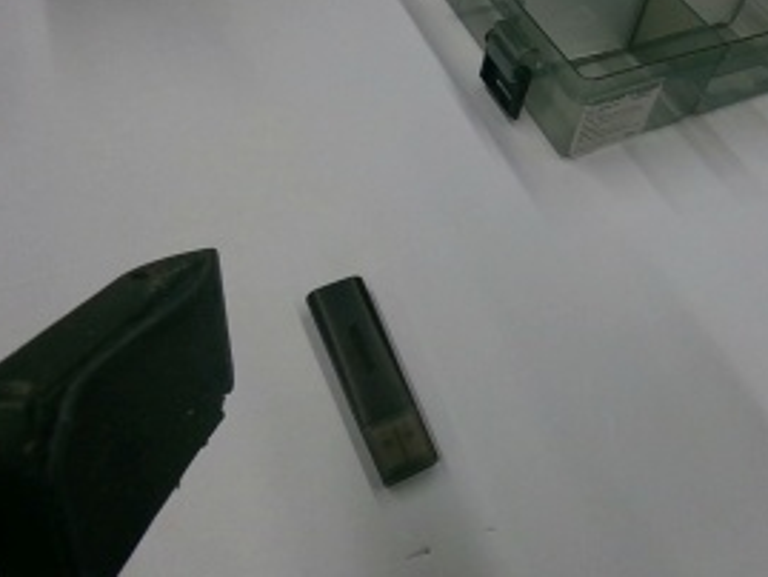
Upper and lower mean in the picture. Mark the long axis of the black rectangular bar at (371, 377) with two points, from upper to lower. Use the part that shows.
(334, 282) and (410, 475)
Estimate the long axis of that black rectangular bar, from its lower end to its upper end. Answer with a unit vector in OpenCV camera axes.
(-0.36, -0.82, 0.44)
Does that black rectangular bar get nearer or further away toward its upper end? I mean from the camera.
Further away
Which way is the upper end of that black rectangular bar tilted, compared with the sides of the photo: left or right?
Left
